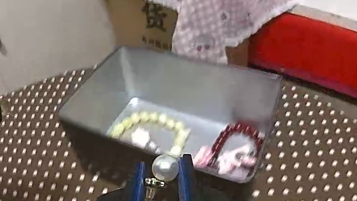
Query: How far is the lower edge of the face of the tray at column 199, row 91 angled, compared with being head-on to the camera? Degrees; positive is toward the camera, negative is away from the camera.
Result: -44
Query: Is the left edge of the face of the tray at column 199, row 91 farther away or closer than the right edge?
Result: farther away
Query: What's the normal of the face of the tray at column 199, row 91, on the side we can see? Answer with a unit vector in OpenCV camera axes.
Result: x=-0.41, y=0.66, z=-0.63
